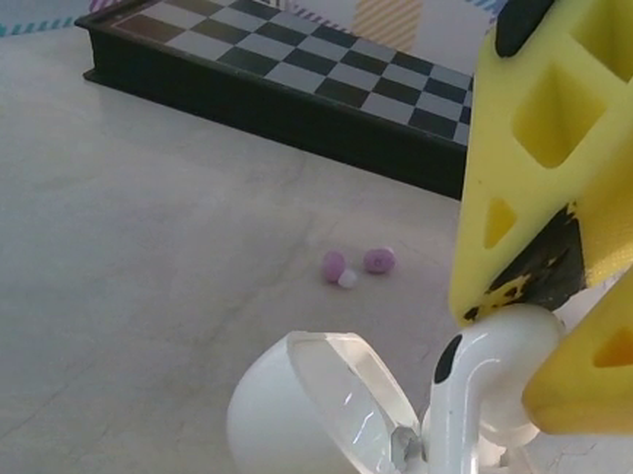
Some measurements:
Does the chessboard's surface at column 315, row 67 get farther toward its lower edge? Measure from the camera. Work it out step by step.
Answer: Normal (right, down, forward): x=0.13, y=-0.80, z=-0.59
Result: no
